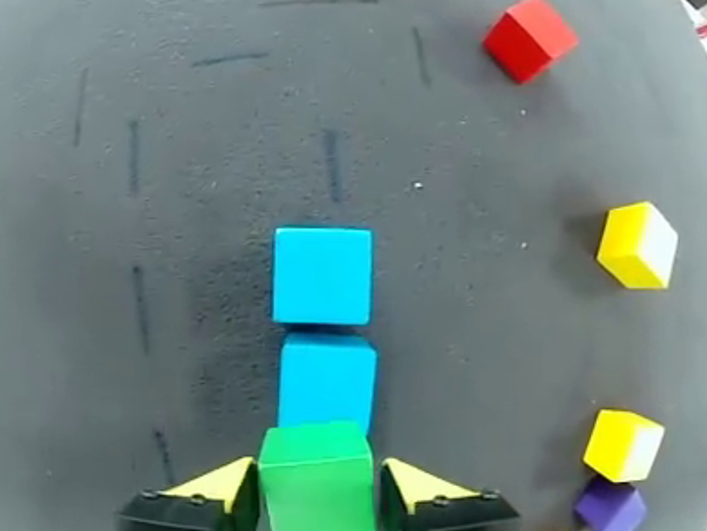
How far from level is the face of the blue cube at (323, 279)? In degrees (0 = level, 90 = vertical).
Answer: 1°
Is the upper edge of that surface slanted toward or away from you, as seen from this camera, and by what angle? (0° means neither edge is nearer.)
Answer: 3° away from me
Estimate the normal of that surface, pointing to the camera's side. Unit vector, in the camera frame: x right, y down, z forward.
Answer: [0.12, -0.09, -0.99]
